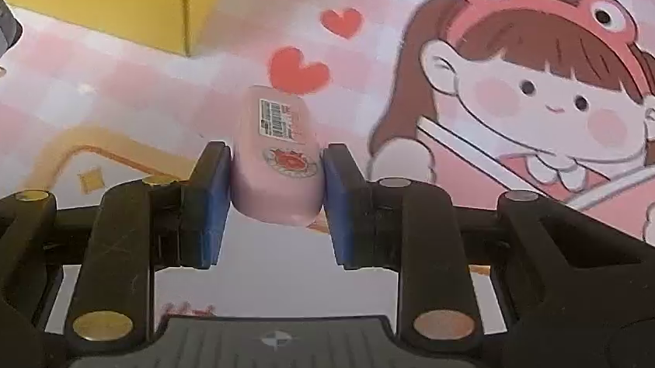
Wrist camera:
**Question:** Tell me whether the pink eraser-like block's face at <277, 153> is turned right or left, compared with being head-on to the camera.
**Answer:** right

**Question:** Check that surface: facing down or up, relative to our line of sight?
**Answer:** up

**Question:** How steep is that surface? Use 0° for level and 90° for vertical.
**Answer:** 23 degrees

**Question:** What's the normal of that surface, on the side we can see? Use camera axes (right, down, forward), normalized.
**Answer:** (0.22, -0.73, -0.64)

